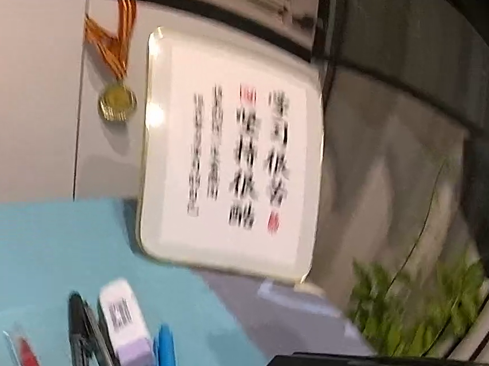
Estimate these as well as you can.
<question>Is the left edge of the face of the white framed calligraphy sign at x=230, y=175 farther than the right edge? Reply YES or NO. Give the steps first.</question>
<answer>Normal (right, down, forward): x=0.45, y=-0.09, z=-0.89
Result: NO</answer>
